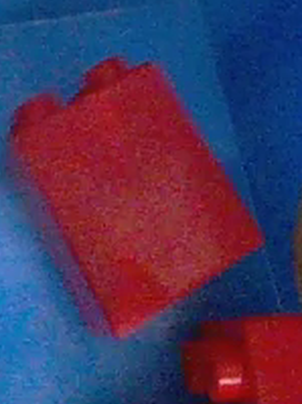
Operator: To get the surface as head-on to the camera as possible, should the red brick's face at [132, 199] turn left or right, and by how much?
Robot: Turn it left by 11 degrees
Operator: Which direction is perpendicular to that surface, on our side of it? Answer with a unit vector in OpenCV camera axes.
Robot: [0.20, -0.12, -0.97]
